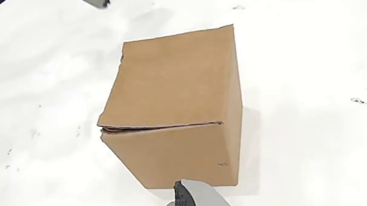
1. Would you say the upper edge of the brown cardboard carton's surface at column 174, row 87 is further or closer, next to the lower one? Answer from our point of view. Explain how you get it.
Normal (right, down, forward): (-0.25, -0.67, -0.70)
Result: further
